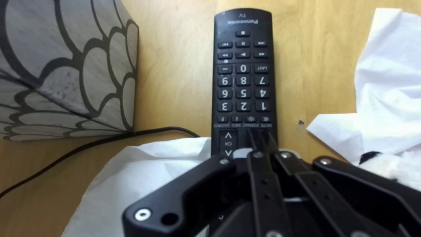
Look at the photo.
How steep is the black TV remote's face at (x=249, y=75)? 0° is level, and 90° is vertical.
1°
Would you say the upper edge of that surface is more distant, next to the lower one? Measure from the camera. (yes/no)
yes
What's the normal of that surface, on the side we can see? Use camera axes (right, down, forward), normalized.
[-0.11, -0.27, -0.96]
